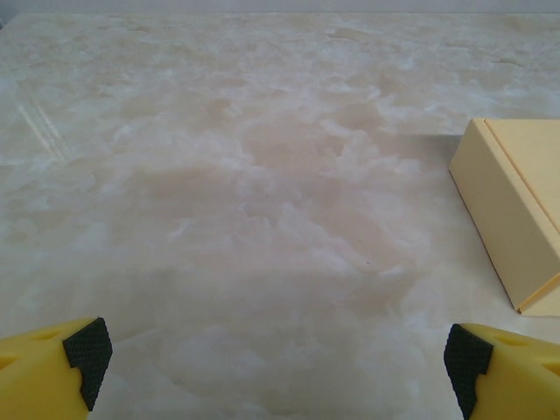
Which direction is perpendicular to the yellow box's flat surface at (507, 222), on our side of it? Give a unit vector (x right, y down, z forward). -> [-1.00, 0.03, 0.01]
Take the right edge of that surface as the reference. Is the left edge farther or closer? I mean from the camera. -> farther
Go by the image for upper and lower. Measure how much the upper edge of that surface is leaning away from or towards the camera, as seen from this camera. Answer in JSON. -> {"direction": "towards", "degrees": 4}
